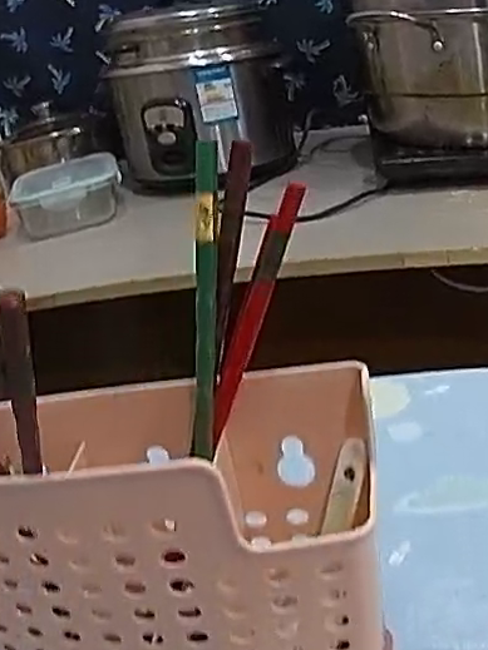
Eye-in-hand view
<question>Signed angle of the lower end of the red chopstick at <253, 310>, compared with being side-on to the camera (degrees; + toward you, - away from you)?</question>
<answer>-4</answer>
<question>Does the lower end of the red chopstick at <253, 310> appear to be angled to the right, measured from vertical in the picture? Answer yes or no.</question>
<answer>no</answer>
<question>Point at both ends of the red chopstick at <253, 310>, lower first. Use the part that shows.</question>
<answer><210, 440> and <295, 181></answer>
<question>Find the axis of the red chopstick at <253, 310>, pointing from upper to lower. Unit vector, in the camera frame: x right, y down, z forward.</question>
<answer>x=-0.31, y=0.95, z=0.09</answer>
